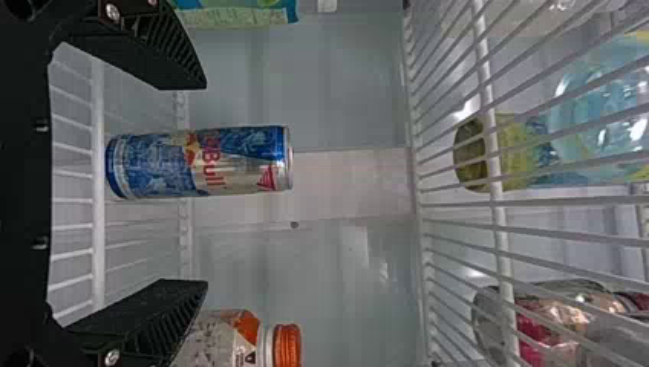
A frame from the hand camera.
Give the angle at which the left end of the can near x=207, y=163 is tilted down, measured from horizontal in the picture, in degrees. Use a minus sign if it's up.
1
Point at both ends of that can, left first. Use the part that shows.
x=106, y=164 and x=292, y=161
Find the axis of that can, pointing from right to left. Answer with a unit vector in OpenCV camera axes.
(-1.00, 0.01, -0.02)
